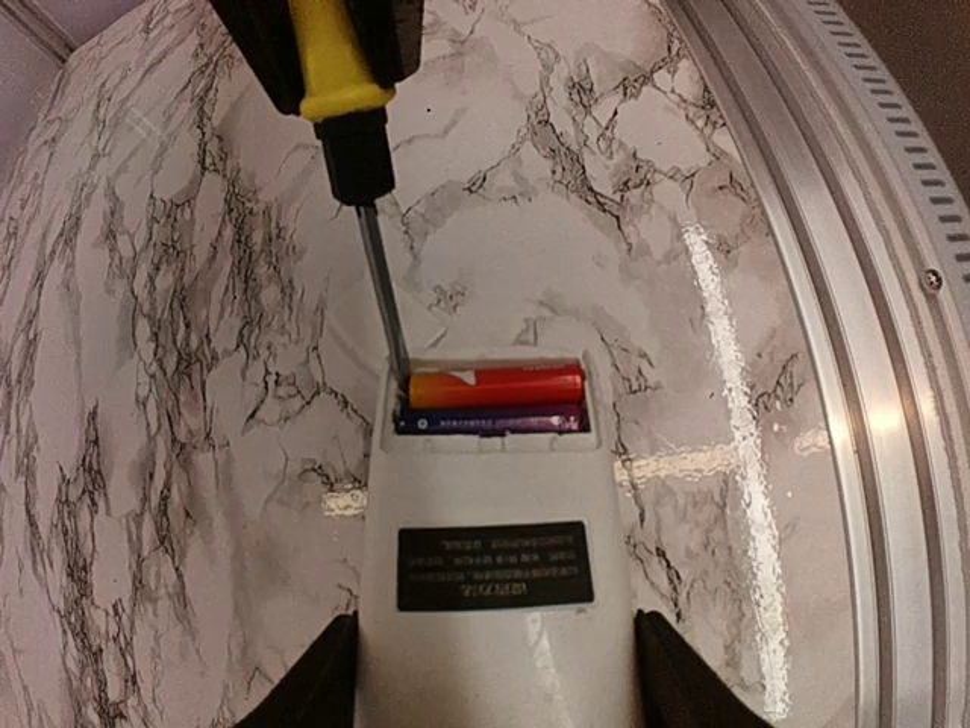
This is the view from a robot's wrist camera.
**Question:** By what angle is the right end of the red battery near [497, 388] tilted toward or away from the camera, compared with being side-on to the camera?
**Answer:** away by 2 degrees

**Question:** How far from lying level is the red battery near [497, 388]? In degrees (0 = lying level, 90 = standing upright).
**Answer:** 13 degrees

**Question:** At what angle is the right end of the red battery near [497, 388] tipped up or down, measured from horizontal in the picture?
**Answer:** up by 3 degrees

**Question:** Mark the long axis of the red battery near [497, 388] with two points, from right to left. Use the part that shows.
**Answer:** [584, 384] and [409, 391]

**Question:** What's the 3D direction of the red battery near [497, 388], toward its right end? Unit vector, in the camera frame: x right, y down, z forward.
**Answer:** [1.00, -0.04, 0.02]

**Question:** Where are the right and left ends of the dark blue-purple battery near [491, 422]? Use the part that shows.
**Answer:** [587, 418] and [396, 424]

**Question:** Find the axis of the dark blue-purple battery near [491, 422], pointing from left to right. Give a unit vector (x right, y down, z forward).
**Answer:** [1.00, -0.03, 0.05]

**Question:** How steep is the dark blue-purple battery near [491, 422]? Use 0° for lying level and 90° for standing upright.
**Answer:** 15 degrees

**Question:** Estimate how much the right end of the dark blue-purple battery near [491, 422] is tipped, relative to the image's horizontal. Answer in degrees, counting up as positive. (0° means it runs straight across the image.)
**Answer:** 2

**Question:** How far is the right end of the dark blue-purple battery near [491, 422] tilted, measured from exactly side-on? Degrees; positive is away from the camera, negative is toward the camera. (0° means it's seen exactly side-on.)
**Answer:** 4

